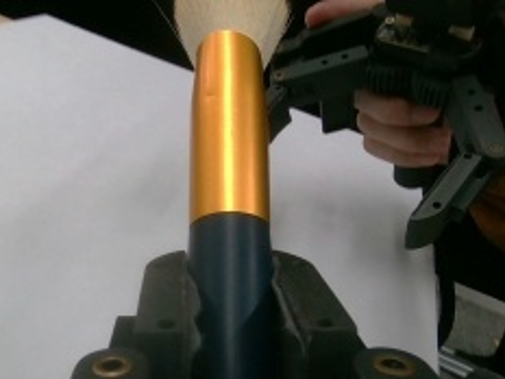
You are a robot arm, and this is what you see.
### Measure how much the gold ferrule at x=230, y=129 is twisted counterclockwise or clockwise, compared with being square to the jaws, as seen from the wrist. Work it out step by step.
Ends: upper x=230, y=30; lower x=230, y=220
Axis, lower to upper (right, down, forward): x=-0.02, y=-0.88, z=0.47
Fingers: x=-0.14, y=-0.16, z=0.98
Result: Clockwise by 3°.

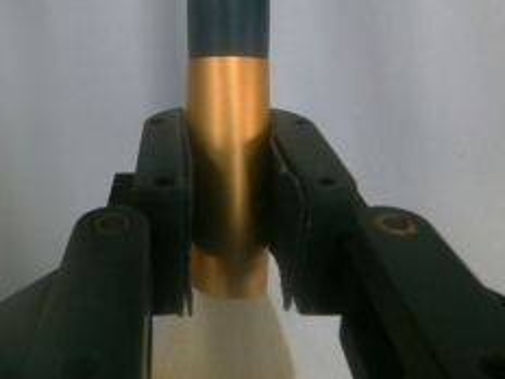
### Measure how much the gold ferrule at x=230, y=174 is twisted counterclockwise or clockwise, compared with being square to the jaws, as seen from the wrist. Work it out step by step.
Ends: upper x=229, y=56; lower x=230, y=297
Axis, lower to upper (right, down, forward): x=0.01, y=-0.97, z=-0.25
Fingers: x=-0.14, y=-0.44, z=0.89
Result: Counterclockwise by 1°.

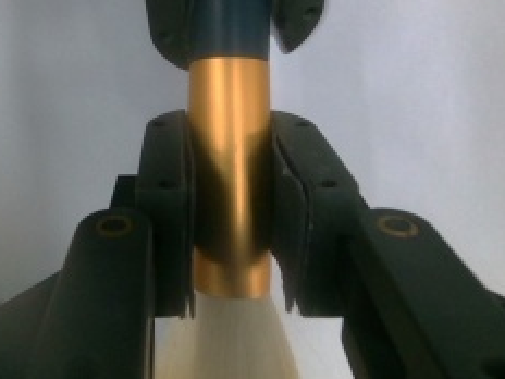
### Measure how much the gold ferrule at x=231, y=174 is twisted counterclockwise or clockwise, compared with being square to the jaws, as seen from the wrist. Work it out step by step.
Ends: upper x=228, y=58; lower x=233, y=297
Axis, lower to upper (right, down, forward): x=-0.01, y=-1.00, z=-0.09
Fingers: x=-0.14, y=-0.44, z=0.89
Result: Counterclockwise by 1°.

